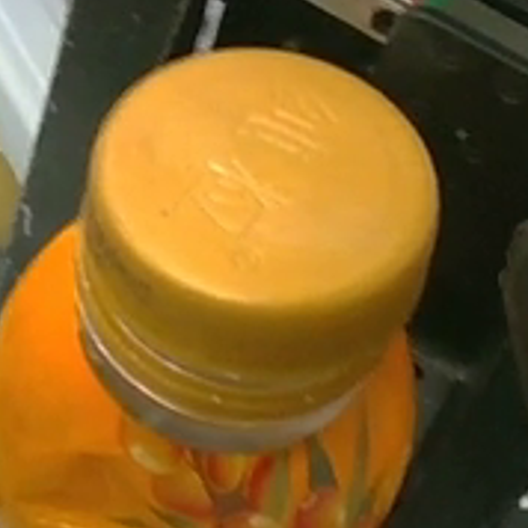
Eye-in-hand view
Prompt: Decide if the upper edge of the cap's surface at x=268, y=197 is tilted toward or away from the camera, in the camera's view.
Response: away

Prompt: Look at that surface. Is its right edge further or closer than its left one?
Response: further

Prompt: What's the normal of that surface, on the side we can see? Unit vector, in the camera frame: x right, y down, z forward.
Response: x=0.15, y=-0.51, z=-0.85

